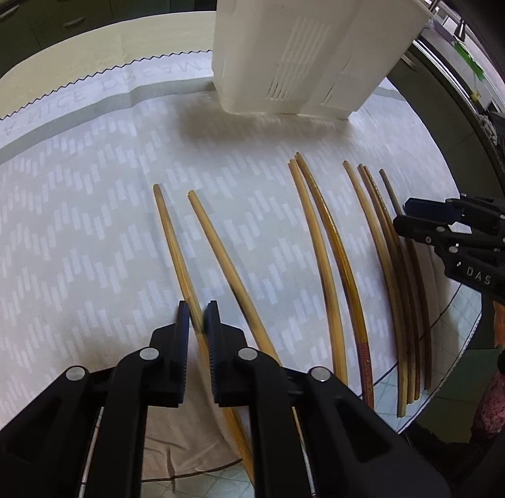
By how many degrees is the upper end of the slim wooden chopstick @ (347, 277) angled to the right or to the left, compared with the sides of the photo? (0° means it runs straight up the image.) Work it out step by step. Ends: upper (296, 153); lower (368, 409)
Result: to the left by 16 degrees
